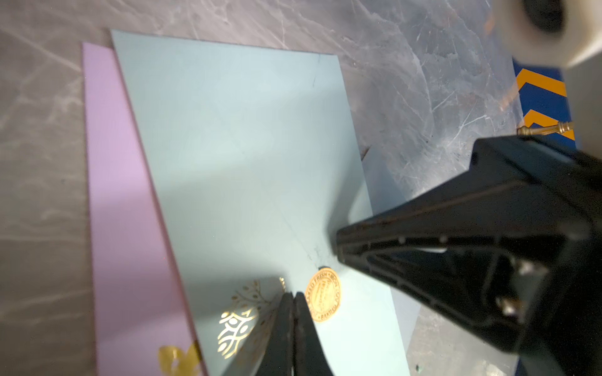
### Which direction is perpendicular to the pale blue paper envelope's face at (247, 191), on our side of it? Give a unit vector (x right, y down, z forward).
(0.58, -0.07, -0.81)

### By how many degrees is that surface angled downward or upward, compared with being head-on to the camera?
up by 3 degrees

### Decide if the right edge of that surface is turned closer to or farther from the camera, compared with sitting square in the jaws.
farther

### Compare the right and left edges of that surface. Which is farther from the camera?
right

